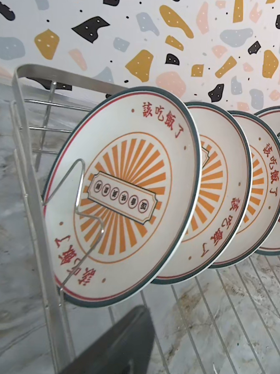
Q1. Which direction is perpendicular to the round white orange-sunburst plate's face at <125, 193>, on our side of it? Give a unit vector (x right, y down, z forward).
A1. (-0.72, -0.23, -0.66)

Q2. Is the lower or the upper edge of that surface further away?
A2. Upper

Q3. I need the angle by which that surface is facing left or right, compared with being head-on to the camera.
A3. Left by 50 degrees

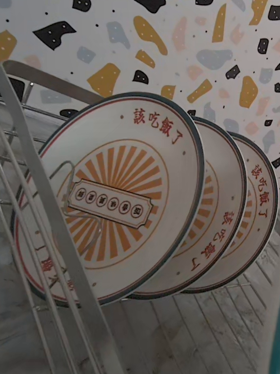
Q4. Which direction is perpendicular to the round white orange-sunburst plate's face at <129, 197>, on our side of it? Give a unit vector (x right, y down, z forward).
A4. (-0.57, -0.39, -0.72)

